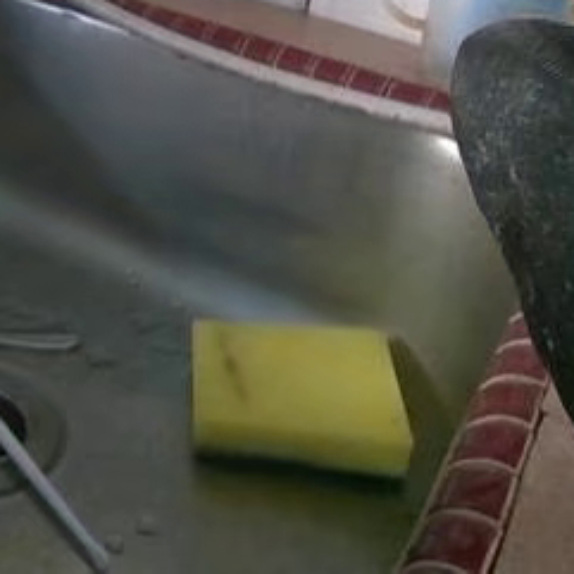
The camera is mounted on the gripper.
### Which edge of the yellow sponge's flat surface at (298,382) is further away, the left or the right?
The right edge

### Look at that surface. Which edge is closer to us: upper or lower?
The lower edge

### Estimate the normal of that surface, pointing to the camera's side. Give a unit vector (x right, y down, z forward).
x=0.11, y=-0.76, z=-0.64

